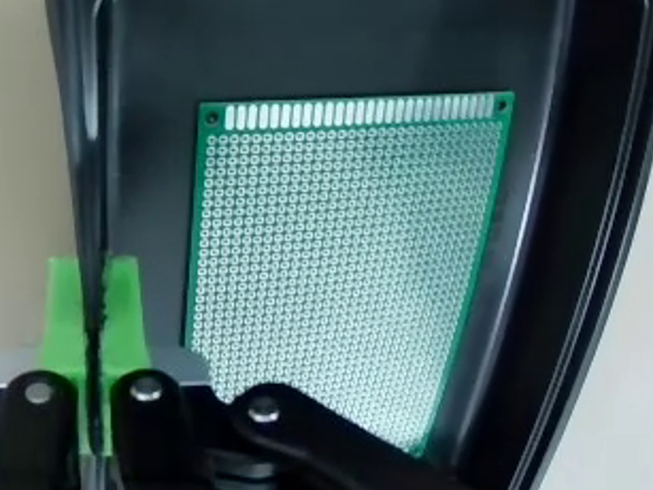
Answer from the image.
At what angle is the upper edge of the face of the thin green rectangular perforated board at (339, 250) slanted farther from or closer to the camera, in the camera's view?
Closer by 32 degrees.
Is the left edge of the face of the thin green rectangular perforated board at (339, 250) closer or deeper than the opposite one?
Closer.
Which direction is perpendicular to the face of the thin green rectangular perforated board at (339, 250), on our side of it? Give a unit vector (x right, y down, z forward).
(0.35, 0.49, -0.80)
